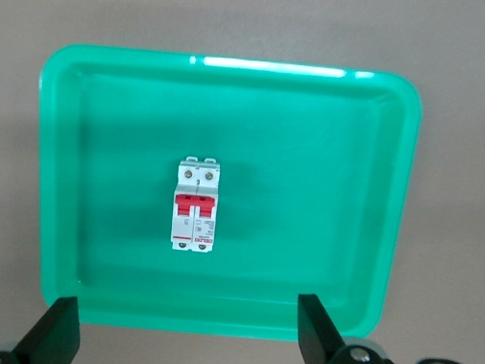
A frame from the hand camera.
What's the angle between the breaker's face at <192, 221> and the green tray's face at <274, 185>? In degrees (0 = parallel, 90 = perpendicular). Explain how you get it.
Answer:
Normal (right, down, forward): (0.09, 0.36, -0.93)
Other normal: (0.06, 0.25, -0.97)
Result: 7°.
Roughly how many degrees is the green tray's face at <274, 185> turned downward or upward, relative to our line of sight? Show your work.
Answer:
Normal (right, down, forward): (0.06, 0.25, -0.97)
Result: Downward by 15°.
